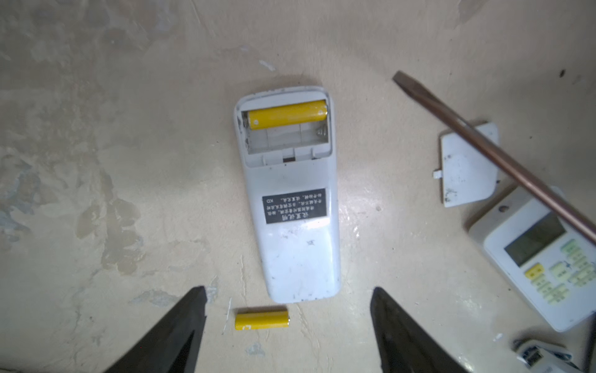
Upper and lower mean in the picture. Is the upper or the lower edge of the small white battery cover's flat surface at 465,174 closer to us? Upper
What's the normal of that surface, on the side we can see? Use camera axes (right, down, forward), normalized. (0.04, 0.38, -0.92)
